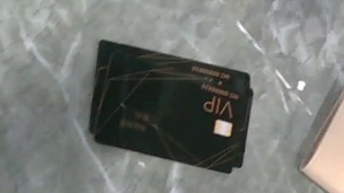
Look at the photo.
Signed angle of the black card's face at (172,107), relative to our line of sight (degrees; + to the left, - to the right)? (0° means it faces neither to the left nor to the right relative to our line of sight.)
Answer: -19
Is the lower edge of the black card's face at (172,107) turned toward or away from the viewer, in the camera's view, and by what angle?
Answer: Toward by 10 degrees.
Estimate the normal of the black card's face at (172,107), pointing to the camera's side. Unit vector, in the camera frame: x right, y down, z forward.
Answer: x=0.33, y=-0.19, z=-0.93
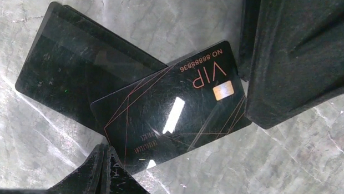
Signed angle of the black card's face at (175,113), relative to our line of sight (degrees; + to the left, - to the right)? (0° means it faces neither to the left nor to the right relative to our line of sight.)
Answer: -14
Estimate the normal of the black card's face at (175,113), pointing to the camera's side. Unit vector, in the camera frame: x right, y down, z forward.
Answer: x=0.22, y=0.22, z=-0.95
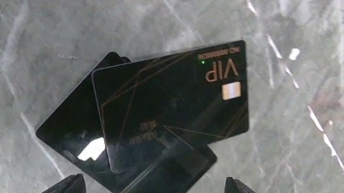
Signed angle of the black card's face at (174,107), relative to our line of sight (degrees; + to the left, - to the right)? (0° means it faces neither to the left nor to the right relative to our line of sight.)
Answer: -25
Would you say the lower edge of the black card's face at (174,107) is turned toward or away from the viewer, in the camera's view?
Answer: Away.
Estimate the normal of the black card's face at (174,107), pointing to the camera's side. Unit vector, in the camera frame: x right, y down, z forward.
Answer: x=0.41, y=0.23, z=-0.88
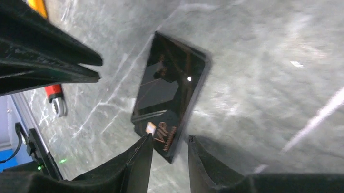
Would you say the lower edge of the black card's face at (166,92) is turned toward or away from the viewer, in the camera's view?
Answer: Away.
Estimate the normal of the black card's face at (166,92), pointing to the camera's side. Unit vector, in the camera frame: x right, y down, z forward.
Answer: x=-0.68, y=0.12, z=-0.73
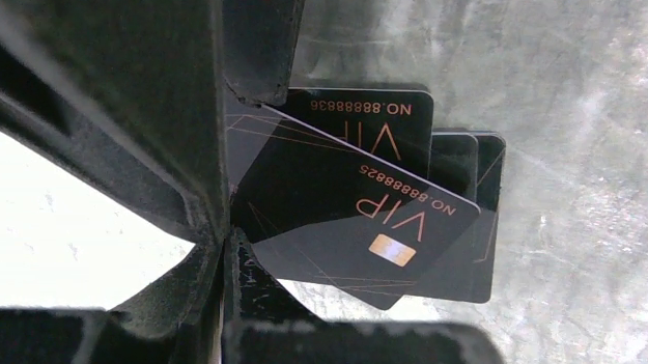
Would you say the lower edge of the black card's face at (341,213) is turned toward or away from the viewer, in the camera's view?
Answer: Away.
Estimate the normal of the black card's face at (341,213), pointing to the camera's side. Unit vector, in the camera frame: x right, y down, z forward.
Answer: x=-0.25, y=0.50, z=-0.83
